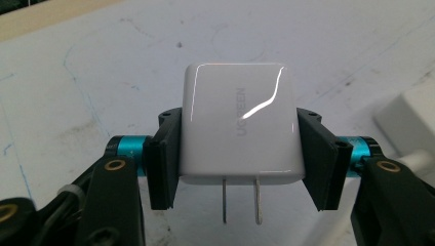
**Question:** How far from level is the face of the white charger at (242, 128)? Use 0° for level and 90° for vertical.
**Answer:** 9°

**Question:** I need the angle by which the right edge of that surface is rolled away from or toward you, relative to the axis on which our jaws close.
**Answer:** toward me by 1°

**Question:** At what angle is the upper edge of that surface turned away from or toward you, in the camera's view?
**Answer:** away from me by 19°

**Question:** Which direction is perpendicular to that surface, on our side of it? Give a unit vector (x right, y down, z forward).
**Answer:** x=-0.02, y=-0.36, z=-0.93

